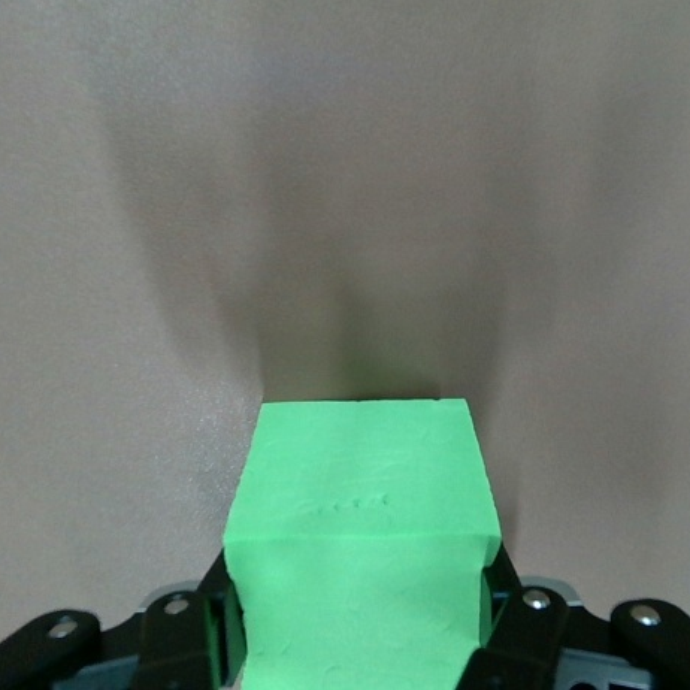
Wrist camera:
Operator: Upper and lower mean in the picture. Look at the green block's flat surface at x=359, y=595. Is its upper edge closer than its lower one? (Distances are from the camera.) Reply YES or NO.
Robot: YES
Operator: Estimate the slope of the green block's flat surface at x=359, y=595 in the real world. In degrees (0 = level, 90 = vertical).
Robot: 8 degrees
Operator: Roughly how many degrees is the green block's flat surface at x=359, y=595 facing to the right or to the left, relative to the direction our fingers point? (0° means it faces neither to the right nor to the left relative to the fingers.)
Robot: 4 degrees right
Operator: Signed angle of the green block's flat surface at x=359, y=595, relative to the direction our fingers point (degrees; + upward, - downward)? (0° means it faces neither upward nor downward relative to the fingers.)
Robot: -9
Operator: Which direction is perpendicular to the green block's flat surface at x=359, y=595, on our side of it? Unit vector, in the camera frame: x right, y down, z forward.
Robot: (-0.02, 0.29, -0.96)
